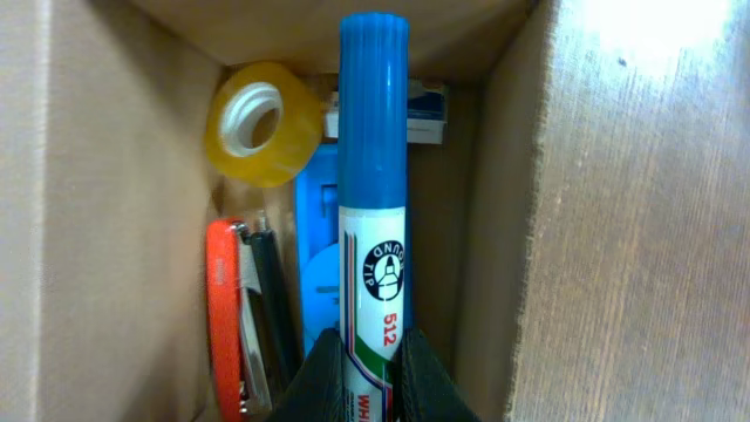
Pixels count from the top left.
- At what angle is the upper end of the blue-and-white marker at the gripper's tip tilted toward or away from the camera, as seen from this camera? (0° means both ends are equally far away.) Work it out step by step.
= Ends: upper (370, 13); lower (371, 421)
Axis, lower to upper (right, down, forward): (0.00, -1.00, -0.07)
Result: 6 degrees toward
